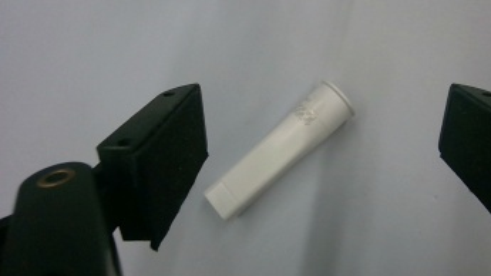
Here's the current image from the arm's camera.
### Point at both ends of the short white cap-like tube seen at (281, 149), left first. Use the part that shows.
(215, 210) and (343, 92)

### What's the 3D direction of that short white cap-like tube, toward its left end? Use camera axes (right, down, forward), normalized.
(-0.73, 0.67, 0.12)

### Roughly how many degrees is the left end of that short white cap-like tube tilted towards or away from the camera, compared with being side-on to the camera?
4 deg away from the camera

